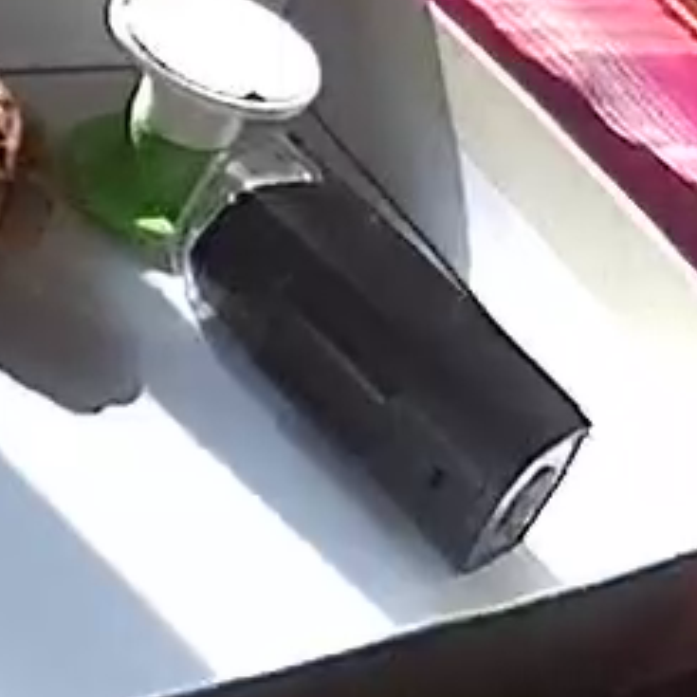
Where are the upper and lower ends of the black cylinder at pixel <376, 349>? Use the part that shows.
<210, 180> and <537, 523>
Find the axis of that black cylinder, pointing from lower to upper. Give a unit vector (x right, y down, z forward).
[-0.65, -0.67, 0.35]
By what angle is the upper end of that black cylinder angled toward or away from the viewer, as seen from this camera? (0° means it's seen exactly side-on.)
20 deg away from the viewer
